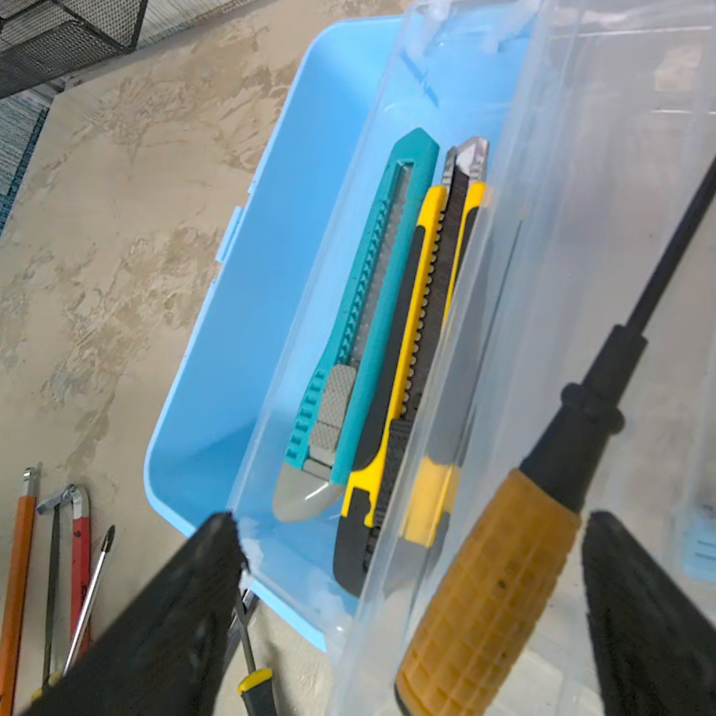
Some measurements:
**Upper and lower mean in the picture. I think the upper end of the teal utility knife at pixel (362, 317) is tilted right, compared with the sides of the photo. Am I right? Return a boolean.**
true

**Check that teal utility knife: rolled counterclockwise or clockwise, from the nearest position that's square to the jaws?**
clockwise

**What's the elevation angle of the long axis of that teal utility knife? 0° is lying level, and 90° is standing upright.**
3°

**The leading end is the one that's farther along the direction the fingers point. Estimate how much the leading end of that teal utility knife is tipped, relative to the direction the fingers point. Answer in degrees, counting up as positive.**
46

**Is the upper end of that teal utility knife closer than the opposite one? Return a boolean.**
false

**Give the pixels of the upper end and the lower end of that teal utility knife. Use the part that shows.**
(419, 128) and (300, 526)

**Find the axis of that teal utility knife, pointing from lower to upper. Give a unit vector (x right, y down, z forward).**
[0.29, -0.95, 0.09]

